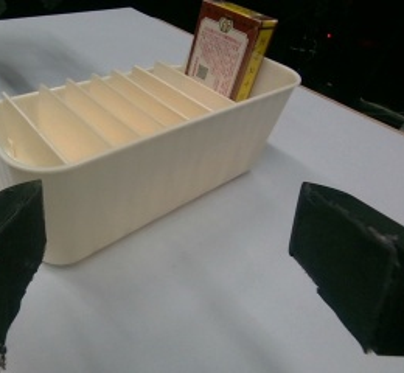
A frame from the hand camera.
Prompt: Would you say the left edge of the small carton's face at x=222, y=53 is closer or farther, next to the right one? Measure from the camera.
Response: Farther

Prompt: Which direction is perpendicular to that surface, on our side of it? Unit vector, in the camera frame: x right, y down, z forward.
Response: (-0.68, 0.29, -0.67)

